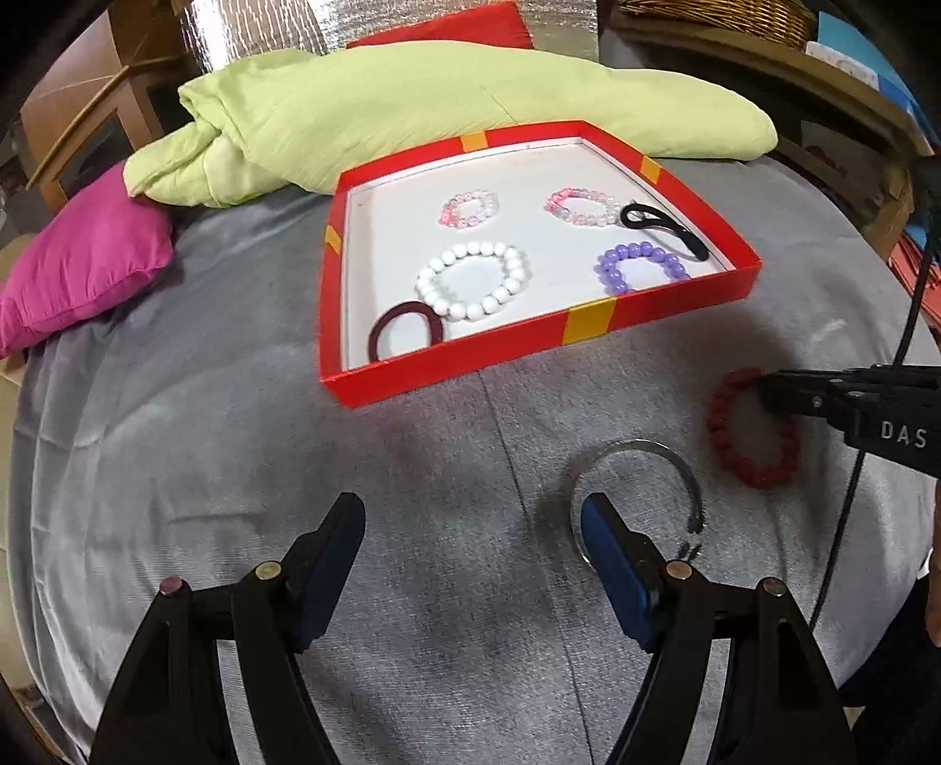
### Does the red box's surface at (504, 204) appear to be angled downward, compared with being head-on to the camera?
No

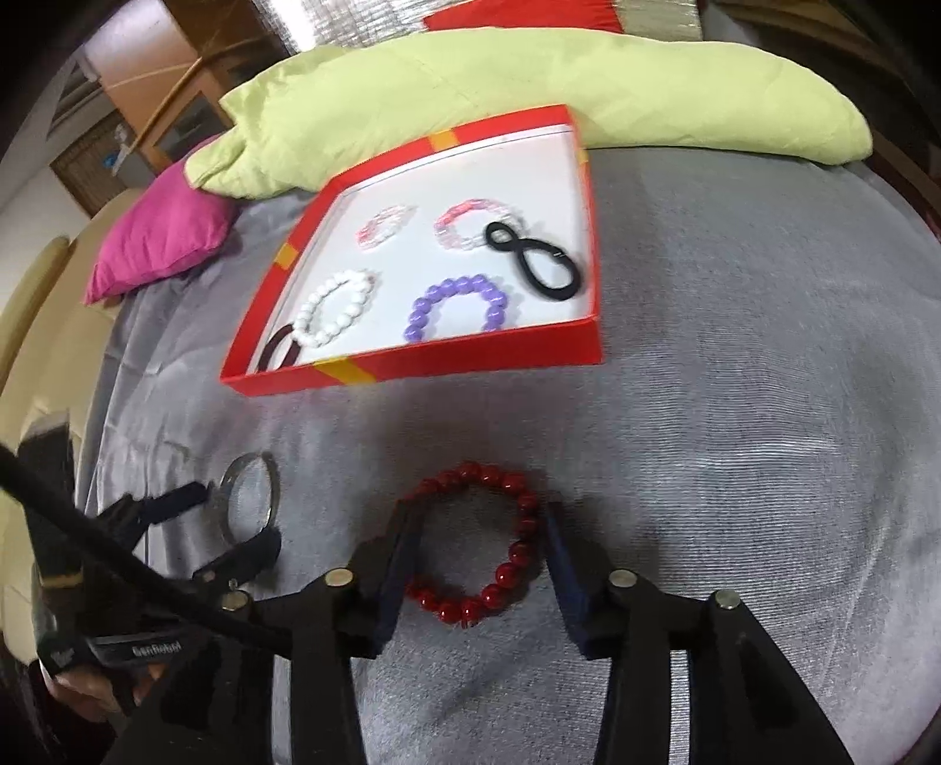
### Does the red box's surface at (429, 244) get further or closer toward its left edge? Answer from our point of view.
Further

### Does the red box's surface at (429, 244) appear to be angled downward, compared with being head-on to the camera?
No

